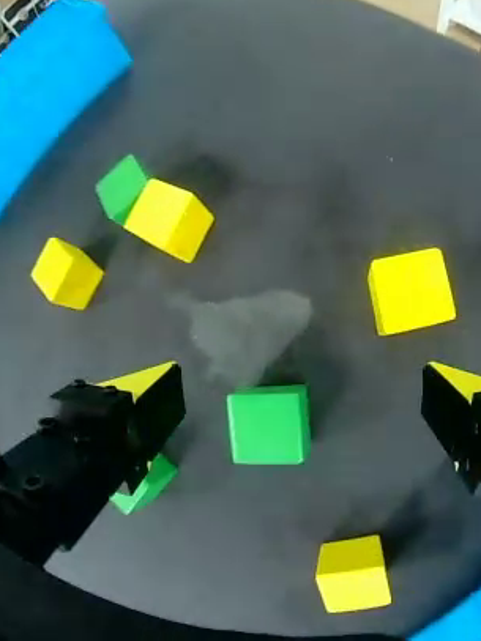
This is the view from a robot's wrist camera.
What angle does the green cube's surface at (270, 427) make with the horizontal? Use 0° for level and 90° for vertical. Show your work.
Normal (right, down, forward): (-0.30, -0.10, -0.95)
Up: (-0.34, -0.10, -0.94)
Result: 2 degrees
